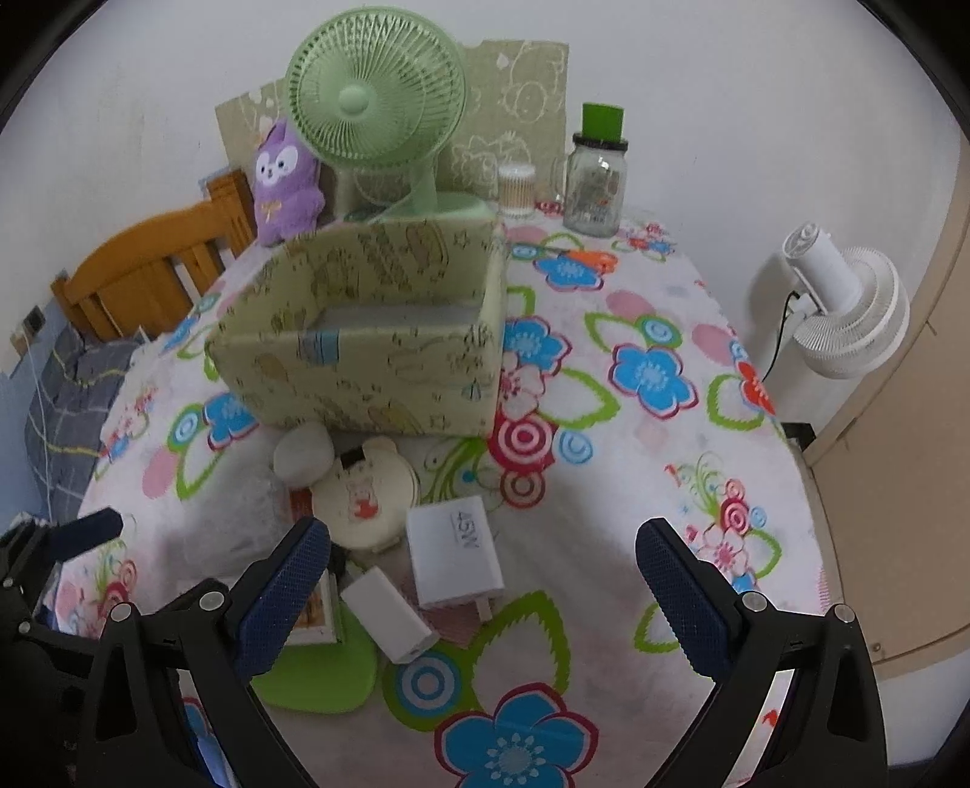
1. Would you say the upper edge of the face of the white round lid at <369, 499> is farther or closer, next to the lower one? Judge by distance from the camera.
Farther.
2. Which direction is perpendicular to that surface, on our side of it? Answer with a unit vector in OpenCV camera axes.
[-0.06, -0.66, -0.75]
